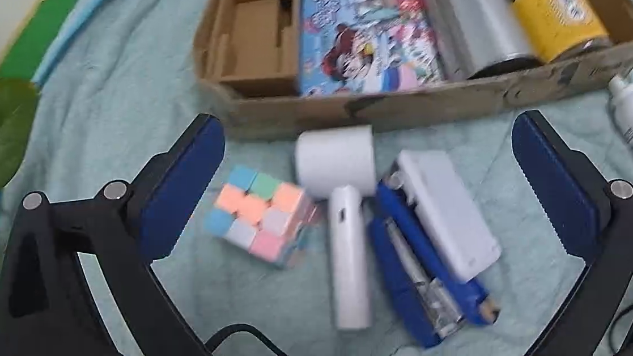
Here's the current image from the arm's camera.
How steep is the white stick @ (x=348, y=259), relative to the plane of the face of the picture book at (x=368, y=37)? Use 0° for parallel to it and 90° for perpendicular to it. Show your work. Ends: lower (x=353, y=330); upper (x=343, y=185)
Axis, upper to lower (right, down, forward): (0.01, 0.97, -0.24)
Other normal: (-0.13, -0.32, -0.94)
Result: 5°
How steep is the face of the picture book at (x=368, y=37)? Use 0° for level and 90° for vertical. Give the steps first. Normal (right, down, forward): (-0.13, -0.32, -0.94)
Up: (-0.15, -0.32, -0.93)
Result: 2°
